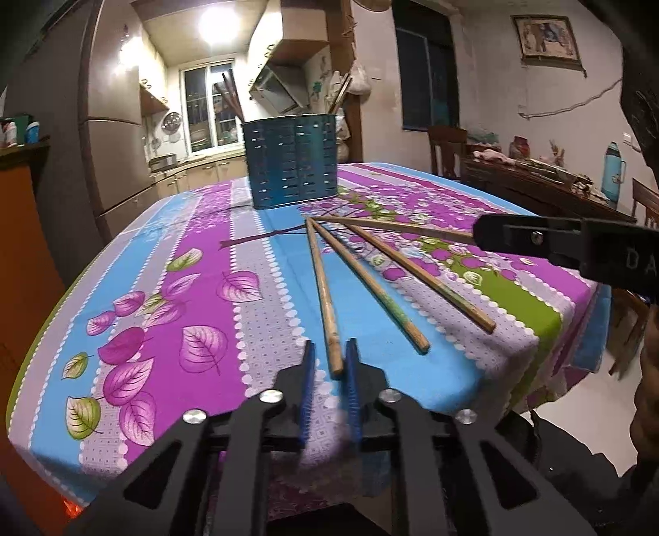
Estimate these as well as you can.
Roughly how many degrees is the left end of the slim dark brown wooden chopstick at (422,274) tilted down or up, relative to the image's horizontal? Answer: 36 degrees up
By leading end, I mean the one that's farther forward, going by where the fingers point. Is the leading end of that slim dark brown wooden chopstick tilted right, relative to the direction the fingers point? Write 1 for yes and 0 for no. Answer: 0
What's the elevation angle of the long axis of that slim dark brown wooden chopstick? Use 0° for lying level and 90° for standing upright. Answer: 1 degree
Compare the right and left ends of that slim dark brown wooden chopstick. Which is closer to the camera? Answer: Right
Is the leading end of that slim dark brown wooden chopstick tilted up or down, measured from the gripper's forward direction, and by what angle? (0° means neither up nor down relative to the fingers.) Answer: 17 degrees up
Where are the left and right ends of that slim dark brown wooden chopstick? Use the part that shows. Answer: (346,223) and (494,330)
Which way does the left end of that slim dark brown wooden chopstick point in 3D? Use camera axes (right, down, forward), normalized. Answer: (-0.42, -0.45, 0.79)
